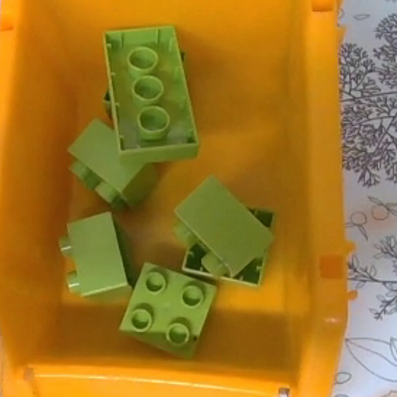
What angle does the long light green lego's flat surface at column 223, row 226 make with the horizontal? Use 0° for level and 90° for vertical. 5 degrees.
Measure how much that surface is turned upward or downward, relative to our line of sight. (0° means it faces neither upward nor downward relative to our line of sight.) 9 degrees upward.
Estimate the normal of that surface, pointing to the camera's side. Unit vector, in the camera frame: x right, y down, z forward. (-0.04, -0.20, -0.98)
